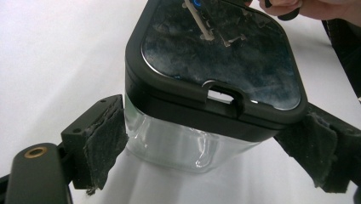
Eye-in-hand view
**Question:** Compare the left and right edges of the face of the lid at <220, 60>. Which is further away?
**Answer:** The right edge.

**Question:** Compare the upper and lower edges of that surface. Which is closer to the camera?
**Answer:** The lower edge.

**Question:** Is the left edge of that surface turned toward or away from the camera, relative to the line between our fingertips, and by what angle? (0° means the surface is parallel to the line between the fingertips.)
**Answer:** 13 degrees toward the camera.

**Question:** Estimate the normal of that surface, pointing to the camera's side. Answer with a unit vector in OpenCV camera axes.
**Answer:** (0.22, -0.53, -0.82)

